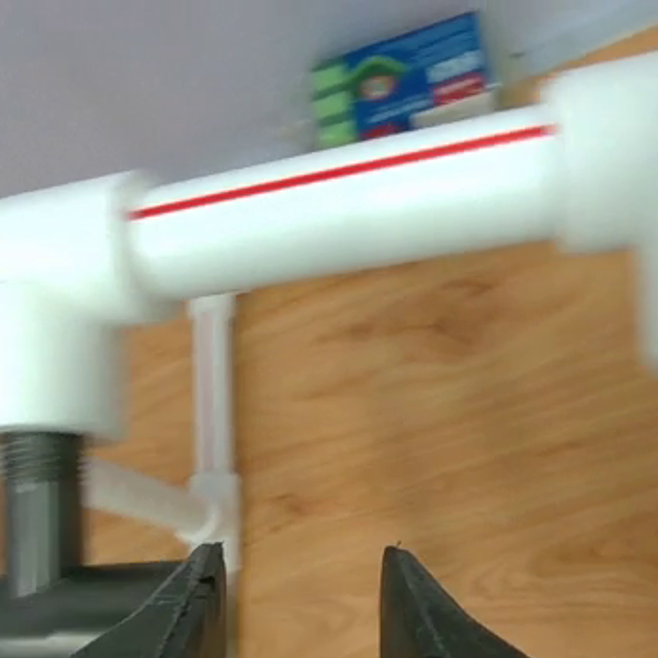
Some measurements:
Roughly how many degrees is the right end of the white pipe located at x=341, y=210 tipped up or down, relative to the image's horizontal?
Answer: Up by 12 degrees.
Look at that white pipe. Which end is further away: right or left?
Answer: The left end.
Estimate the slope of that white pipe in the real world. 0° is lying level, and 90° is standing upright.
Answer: 0 degrees.
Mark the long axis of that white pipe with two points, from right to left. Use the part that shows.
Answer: x=557, y=165 and x=134, y=253
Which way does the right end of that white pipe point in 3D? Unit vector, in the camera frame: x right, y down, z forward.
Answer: (0.95, -0.15, -0.28)
